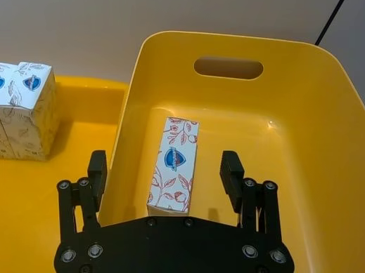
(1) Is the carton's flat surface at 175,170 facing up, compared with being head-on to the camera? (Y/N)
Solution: Y
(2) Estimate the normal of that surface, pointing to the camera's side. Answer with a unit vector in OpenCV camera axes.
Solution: (0.05, -0.56, -0.83)
